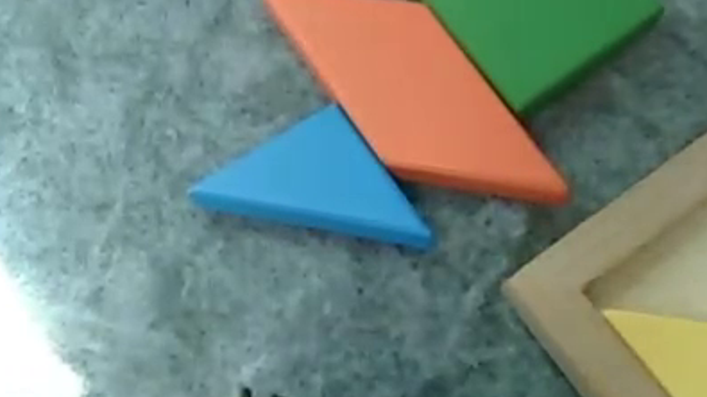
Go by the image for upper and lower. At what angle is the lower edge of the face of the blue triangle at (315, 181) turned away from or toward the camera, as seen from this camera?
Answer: toward by 23 deg
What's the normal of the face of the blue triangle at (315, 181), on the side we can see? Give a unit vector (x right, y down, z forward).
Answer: (0.03, -0.37, -0.93)
